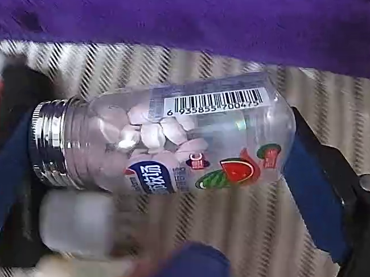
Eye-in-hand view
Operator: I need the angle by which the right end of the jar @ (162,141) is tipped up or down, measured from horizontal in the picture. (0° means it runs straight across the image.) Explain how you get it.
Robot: Ends: right (294,126); left (29,145)
Result: 4 degrees up
